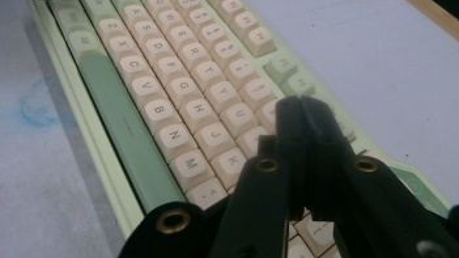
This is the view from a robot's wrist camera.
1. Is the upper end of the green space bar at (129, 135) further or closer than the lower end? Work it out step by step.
Ends: upper (92, 53); lower (165, 211)
Axis, lower to upper (right, down, forward): [-0.49, -0.76, 0.43]
Result: Further.
